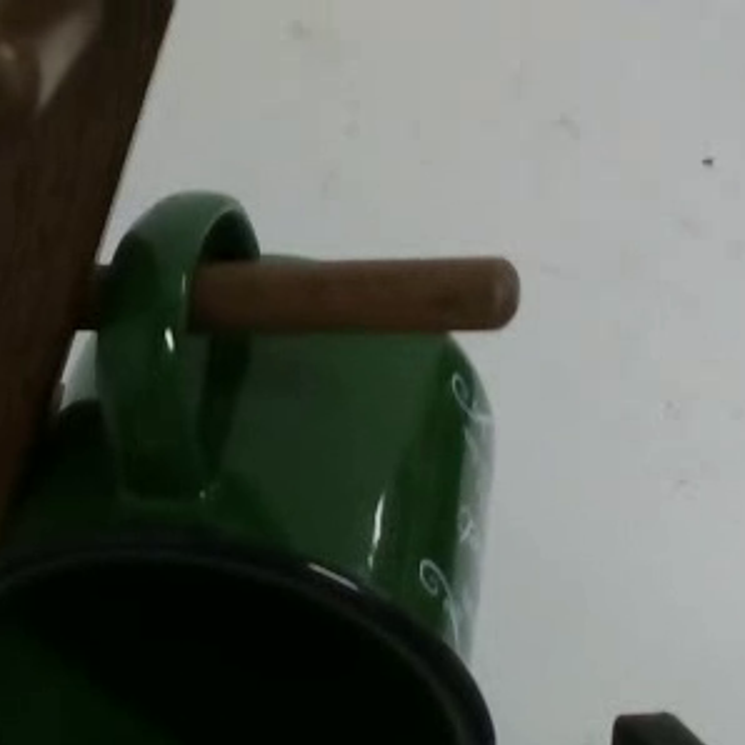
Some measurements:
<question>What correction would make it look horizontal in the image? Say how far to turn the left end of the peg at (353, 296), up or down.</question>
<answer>0 deg</answer>
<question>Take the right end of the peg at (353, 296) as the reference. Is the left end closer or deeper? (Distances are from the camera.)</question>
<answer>deeper</answer>
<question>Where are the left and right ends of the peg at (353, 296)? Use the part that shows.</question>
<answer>(195, 297) and (519, 295)</answer>
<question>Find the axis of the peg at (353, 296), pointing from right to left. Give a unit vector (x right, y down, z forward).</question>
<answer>[-0.96, -0.04, 0.27]</answer>
